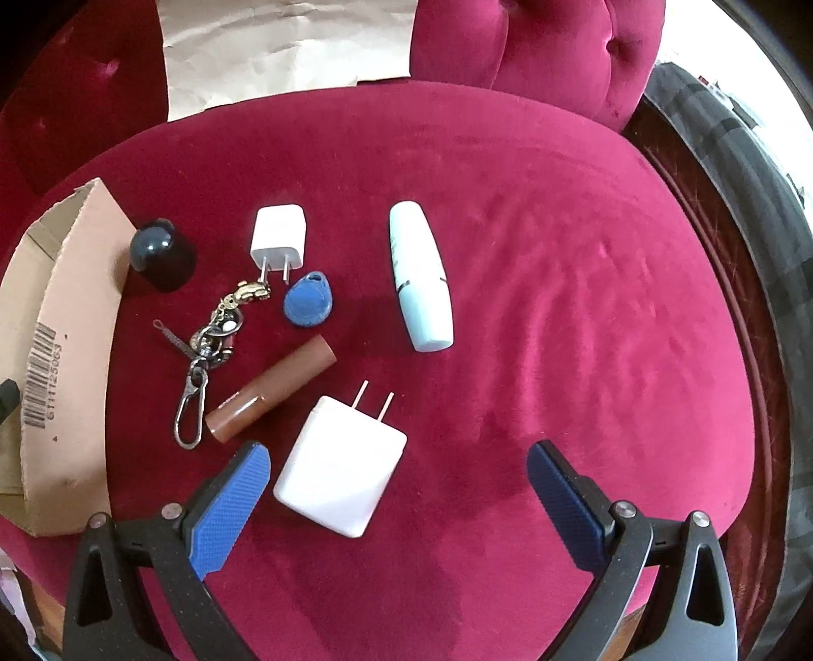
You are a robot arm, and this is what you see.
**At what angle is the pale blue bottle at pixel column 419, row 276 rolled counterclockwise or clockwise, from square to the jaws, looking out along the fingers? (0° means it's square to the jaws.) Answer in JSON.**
{"direction": "CCW", "degrees": 11}

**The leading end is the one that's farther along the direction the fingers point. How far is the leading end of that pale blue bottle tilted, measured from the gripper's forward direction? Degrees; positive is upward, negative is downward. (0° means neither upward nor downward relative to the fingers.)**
60

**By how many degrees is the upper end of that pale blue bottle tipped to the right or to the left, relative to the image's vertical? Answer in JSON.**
{"direction": "left", "degrees": 12}

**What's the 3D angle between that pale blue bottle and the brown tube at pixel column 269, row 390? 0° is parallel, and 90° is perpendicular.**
61°

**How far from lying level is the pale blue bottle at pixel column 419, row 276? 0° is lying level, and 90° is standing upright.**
2°

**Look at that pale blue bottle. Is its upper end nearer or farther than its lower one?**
farther

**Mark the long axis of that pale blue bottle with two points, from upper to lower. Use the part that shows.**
column 402, row 201 and column 435, row 351

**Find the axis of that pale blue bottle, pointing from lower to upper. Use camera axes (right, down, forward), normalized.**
x=-0.16, y=-0.93, z=0.32

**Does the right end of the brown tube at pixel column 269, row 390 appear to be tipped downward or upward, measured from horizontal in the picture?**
up

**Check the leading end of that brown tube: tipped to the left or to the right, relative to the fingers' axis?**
right

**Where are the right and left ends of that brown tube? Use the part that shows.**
column 330, row 347 and column 211, row 434

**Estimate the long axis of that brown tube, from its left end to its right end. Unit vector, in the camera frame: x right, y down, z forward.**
x=0.76, y=-0.54, z=0.35

